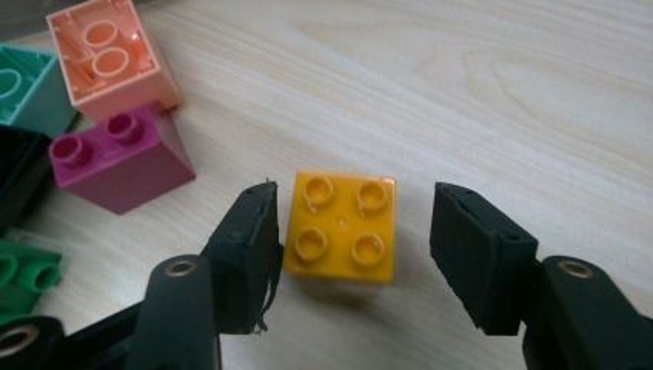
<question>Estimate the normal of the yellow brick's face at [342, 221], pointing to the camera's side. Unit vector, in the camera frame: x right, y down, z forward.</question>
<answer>(-0.05, -0.34, -0.94)</answer>
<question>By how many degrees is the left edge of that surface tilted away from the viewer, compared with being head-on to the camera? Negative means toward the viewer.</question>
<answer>0</answer>
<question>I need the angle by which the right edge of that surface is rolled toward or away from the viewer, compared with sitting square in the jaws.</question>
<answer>3 degrees toward</answer>
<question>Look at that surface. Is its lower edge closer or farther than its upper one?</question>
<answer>closer</answer>
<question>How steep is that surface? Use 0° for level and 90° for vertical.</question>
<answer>2 degrees</answer>
